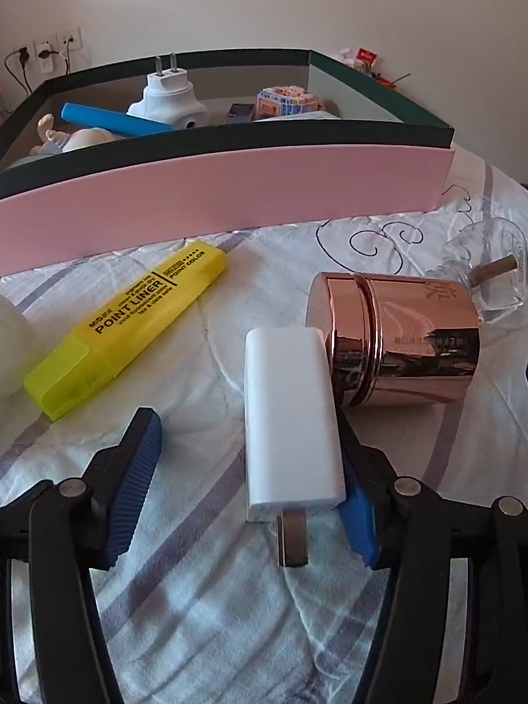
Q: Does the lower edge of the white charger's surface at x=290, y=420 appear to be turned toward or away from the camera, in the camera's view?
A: toward
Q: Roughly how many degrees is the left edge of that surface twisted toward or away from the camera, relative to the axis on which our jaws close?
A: 4 deg away
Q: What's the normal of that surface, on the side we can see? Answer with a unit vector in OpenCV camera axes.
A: x=0.01, y=-0.53, z=-0.85
